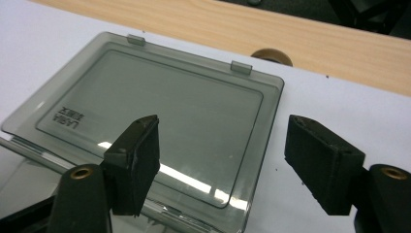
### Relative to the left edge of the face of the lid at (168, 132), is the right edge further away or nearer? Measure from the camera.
Nearer

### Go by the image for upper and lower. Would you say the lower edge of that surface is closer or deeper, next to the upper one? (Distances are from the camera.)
Closer

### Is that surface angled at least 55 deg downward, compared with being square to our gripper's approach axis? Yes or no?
No

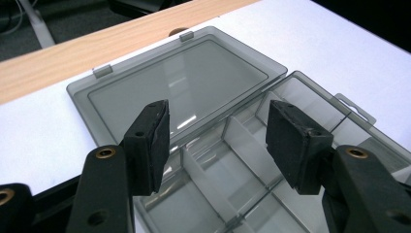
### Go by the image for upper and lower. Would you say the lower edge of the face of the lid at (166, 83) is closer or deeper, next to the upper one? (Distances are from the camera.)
Closer

